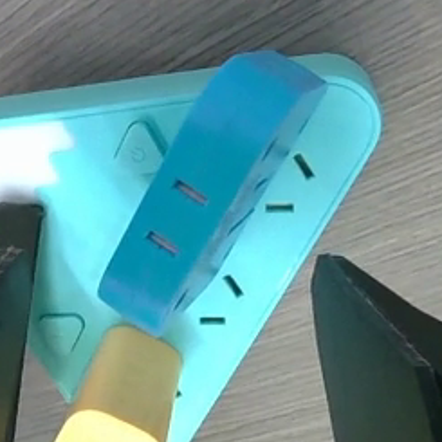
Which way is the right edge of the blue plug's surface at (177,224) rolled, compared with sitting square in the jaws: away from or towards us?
towards
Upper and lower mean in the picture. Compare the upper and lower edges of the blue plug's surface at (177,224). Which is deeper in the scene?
lower
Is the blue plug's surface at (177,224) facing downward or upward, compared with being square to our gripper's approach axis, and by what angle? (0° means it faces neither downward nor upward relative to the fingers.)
up by 32 deg
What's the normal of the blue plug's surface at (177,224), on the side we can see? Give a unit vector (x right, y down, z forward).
[-0.17, 0.34, -0.93]
